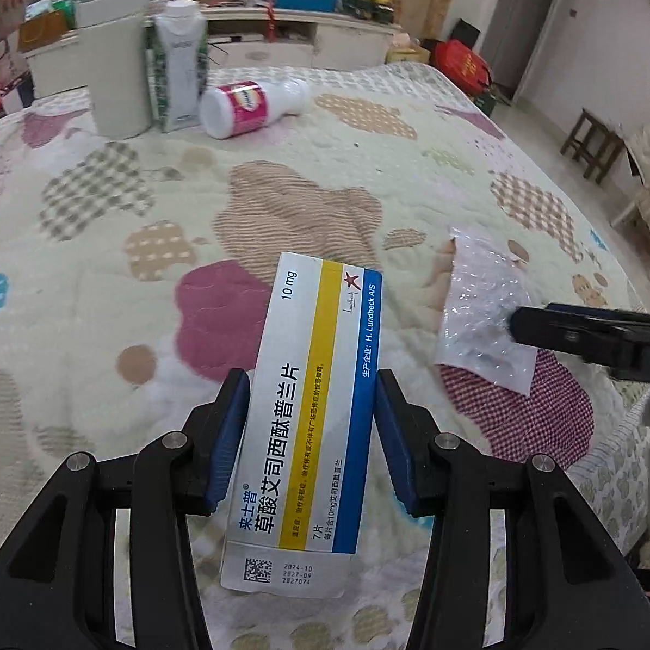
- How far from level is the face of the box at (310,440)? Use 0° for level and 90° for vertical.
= 7°
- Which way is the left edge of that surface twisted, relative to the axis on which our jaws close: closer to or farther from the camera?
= Closer to the camera
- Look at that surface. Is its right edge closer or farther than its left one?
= Farther
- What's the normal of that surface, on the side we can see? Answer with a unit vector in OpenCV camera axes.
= [0.20, -0.39, -0.90]
